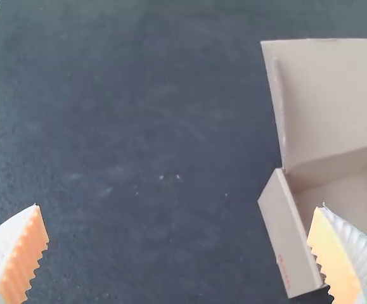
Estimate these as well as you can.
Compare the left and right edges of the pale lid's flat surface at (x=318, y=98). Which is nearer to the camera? the left edge
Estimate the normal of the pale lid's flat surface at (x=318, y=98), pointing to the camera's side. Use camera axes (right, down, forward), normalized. [0.18, 0.06, -0.98]
